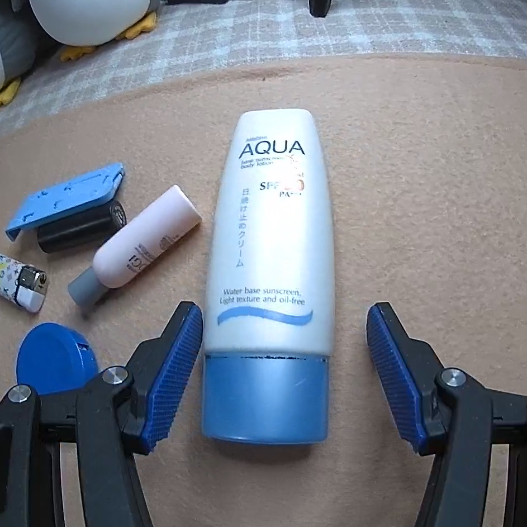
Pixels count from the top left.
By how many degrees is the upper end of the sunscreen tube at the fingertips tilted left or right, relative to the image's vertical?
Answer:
right by 2 degrees
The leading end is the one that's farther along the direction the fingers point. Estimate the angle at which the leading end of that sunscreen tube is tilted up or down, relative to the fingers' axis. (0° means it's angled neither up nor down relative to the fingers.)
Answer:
up by 48 degrees
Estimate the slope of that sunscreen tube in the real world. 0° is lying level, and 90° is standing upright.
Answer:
0 degrees
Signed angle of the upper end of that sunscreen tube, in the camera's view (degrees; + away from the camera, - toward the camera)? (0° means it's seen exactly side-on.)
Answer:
22
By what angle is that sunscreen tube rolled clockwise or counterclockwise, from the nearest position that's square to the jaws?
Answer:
clockwise by 2 degrees
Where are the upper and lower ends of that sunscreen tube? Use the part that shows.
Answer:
(x=275, y=107) and (x=261, y=444)
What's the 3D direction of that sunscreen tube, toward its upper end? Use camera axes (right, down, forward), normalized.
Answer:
x=0.05, y=-0.94, z=0.33
